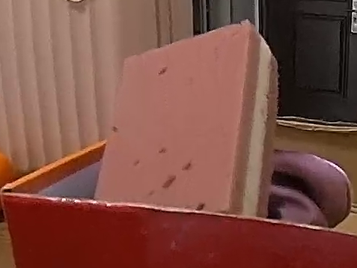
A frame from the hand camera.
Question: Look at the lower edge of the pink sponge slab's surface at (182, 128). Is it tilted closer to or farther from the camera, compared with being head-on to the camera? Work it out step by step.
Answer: Normal (right, down, forward): [-0.55, -0.51, -0.66]
Result: closer to the camera

